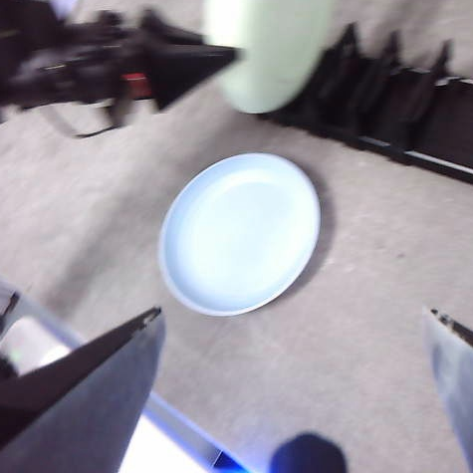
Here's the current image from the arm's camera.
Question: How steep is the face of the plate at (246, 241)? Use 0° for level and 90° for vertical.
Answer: 2°.

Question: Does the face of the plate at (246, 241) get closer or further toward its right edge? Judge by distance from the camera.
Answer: Closer.

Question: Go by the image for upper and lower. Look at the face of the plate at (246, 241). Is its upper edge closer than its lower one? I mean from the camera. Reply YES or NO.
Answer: NO

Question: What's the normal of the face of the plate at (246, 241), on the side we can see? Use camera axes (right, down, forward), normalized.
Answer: (-0.42, -0.35, -0.84)

